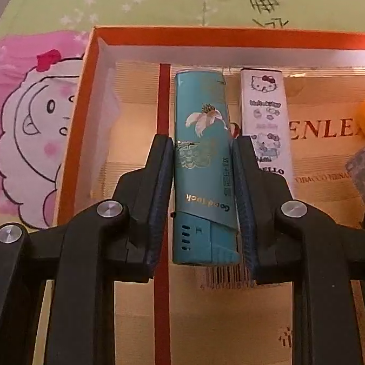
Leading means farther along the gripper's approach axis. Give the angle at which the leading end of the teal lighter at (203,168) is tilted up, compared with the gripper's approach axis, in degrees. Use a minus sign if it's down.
39
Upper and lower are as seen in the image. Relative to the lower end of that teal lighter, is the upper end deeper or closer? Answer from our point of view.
deeper
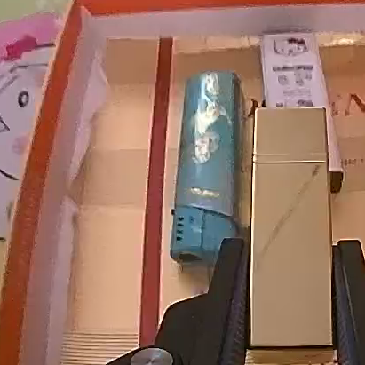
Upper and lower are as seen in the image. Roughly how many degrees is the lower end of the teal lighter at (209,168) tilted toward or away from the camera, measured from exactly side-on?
toward by 37 deg
